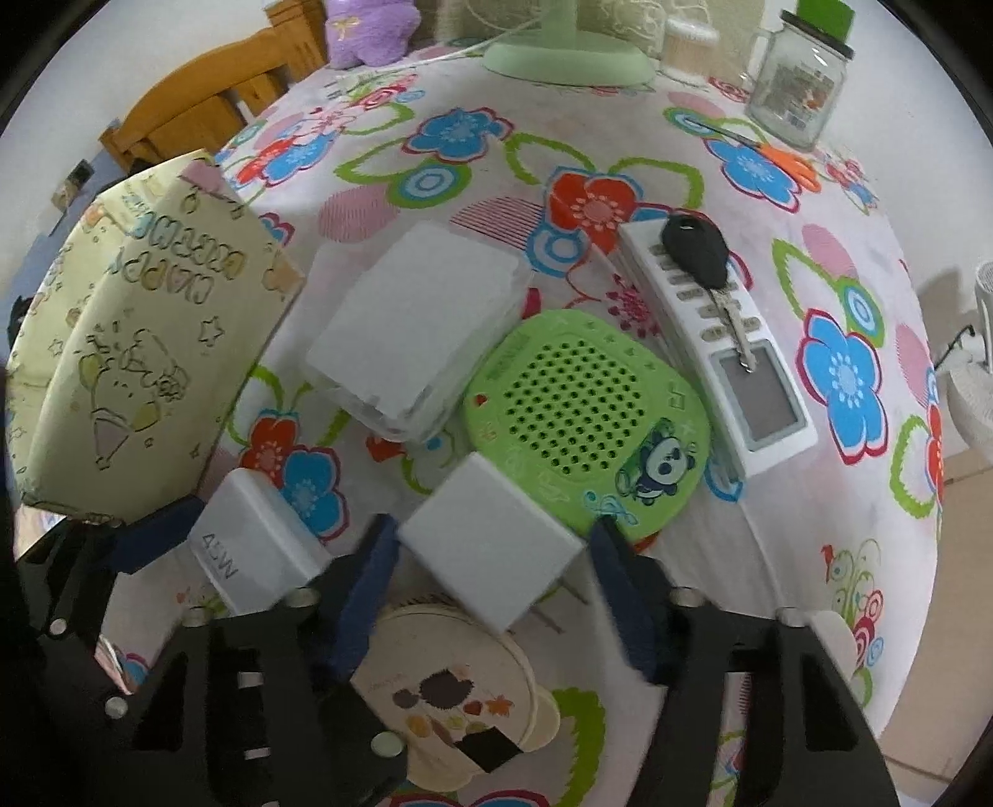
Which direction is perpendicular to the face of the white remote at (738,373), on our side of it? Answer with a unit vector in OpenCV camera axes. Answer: [-0.09, -0.33, -0.94]
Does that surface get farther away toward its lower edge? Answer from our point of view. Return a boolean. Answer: False
